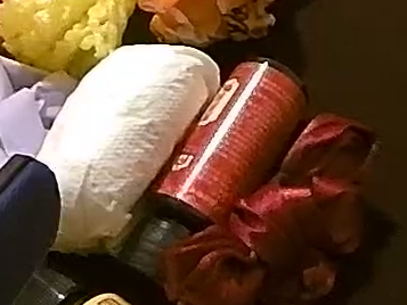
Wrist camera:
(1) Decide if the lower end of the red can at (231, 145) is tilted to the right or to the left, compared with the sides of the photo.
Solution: left
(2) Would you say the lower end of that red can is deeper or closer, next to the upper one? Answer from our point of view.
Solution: closer
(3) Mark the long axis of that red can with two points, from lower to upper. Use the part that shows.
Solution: (173, 220) and (288, 70)
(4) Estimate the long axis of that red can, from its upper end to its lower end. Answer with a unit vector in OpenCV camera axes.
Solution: [-0.56, 0.71, -0.43]
